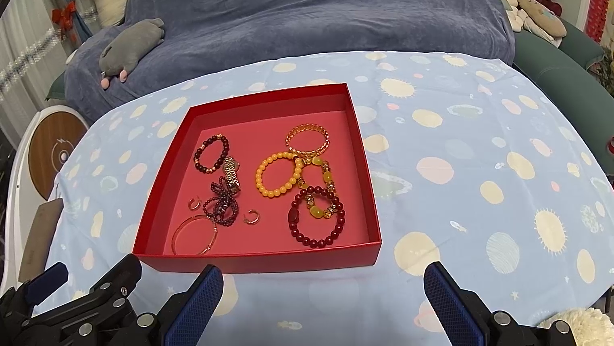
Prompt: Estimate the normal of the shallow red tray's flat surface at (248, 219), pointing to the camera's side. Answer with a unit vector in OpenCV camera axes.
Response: x=-0.13, y=-0.64, z=-0.76

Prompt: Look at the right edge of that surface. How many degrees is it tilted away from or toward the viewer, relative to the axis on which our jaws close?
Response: toward by 5 deg

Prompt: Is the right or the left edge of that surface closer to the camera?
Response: right

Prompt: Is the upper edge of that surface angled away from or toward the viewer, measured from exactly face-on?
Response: away

